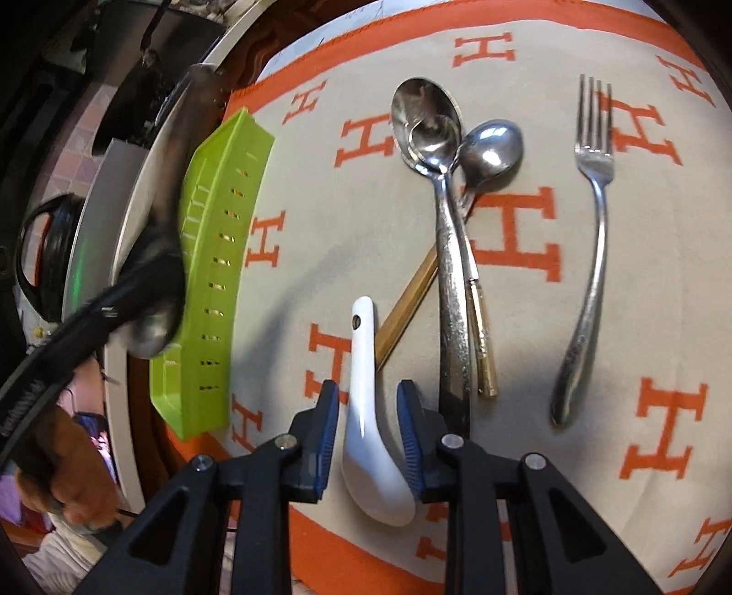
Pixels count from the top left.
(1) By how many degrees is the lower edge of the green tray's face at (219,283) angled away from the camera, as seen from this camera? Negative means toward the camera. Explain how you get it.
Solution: Normal (right, down, forward): x=0.88, y=0.05, z=-0.47
Result: 0
